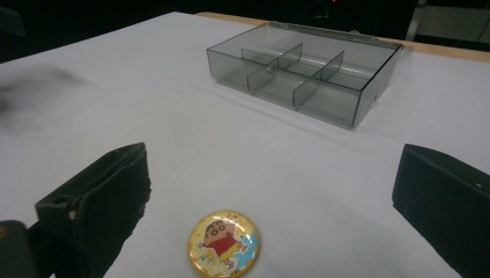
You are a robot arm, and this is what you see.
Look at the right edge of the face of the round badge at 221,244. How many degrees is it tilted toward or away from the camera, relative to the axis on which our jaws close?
toward by 3°
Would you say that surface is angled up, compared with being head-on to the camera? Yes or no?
yes
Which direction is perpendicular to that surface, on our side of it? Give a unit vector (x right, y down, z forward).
(-0.04, -0.72, -0.69)
